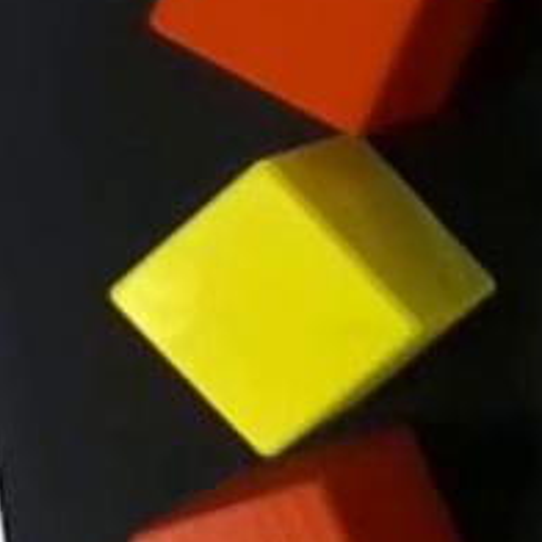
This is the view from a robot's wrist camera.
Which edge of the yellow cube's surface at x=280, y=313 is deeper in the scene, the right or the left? The left edge
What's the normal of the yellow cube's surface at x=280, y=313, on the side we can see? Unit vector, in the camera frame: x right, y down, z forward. x=-0.43, y=0.20, z=-0.88
